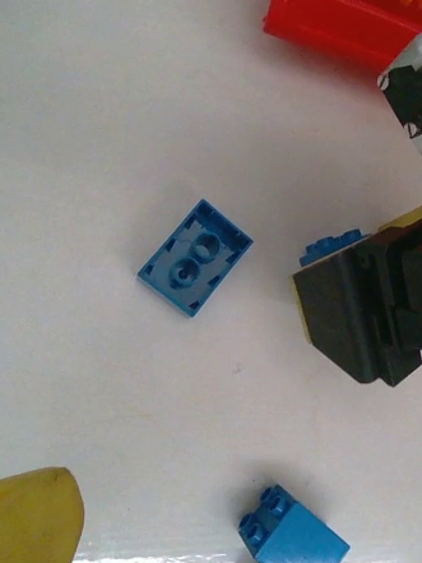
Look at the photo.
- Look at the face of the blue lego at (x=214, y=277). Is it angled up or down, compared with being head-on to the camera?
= Up
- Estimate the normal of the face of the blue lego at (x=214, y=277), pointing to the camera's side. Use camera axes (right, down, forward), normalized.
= [0.09, -0.13, -0.99]
